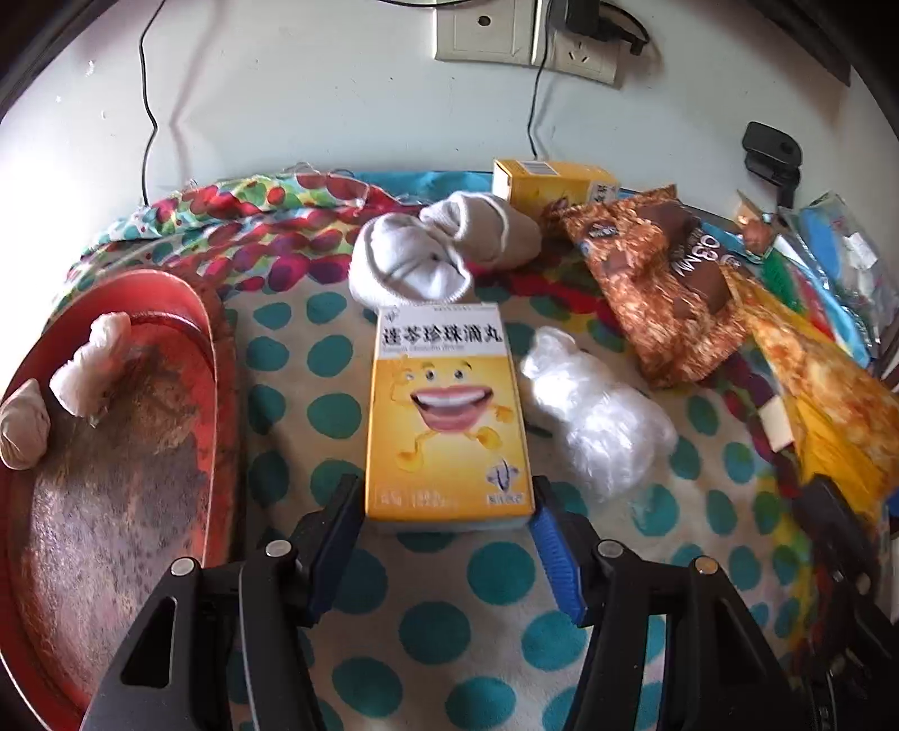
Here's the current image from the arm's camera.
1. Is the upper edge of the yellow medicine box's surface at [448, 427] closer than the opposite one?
Nope.
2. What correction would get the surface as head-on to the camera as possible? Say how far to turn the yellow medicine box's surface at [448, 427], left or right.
0°.
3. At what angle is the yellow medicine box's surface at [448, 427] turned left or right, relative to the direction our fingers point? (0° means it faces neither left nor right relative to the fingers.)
Left by 2°.
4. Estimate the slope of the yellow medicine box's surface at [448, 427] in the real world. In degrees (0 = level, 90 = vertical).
3°.
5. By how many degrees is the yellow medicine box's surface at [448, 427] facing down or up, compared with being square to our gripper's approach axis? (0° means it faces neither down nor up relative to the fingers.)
Up by 45°.
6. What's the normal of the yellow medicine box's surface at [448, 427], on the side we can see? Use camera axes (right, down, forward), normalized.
(0.00, -0.55, -0.84)
